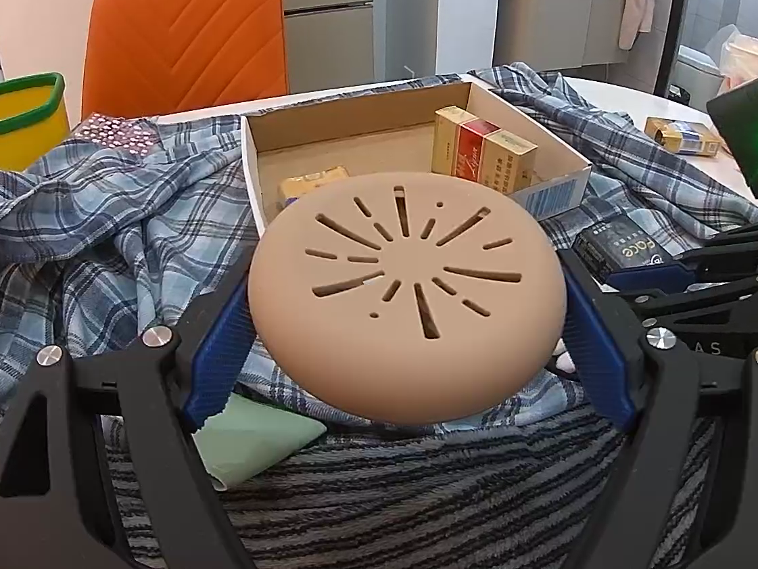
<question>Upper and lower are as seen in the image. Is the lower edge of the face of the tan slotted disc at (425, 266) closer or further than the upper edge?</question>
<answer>Closer.</answer>
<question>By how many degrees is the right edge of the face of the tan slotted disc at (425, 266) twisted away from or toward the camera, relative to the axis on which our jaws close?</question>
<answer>Away by 1 degree.</answer>
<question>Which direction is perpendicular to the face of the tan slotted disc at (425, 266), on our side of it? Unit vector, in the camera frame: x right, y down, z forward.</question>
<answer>x=0.00, y=-0.67, z=-0.74</answer>
